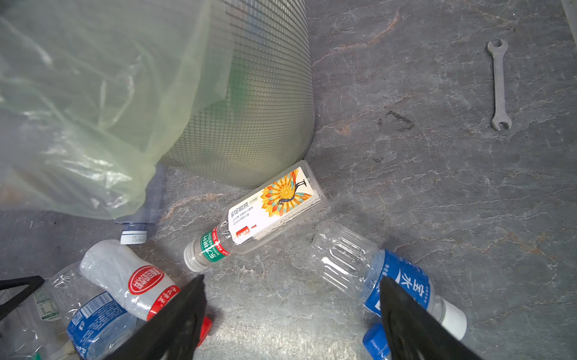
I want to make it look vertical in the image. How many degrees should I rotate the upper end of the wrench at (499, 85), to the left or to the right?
turn it right by 2 degrees
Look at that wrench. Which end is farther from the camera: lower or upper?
upper
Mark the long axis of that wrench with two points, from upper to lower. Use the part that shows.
(497, 38) and (500, 130)
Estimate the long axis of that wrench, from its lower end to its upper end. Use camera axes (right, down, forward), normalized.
x=0.22, y=-0.96, z=0.20
